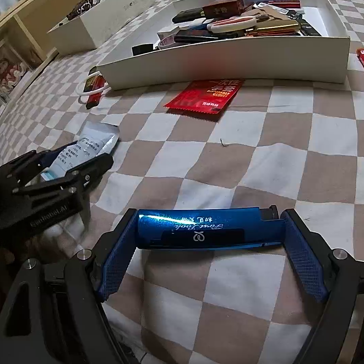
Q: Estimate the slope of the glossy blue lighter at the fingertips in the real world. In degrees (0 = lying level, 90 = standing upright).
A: 14°.
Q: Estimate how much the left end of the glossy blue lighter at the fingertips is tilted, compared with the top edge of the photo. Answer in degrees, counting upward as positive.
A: -1
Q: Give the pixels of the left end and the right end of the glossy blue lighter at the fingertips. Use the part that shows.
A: (136, 228) and (285, 225)
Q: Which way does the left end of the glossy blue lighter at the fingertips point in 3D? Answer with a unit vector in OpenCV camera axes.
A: (-0.99, 0.01, 0.14)
